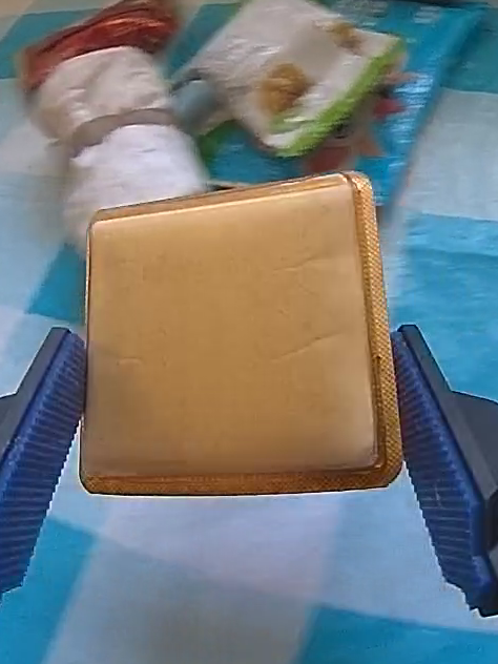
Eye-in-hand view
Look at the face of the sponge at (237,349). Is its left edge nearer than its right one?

no

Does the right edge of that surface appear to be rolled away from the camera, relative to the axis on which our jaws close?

no

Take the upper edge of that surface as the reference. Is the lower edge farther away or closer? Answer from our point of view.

closer

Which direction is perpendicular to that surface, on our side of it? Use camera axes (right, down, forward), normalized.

[-0.26, -0.25, -0.93]

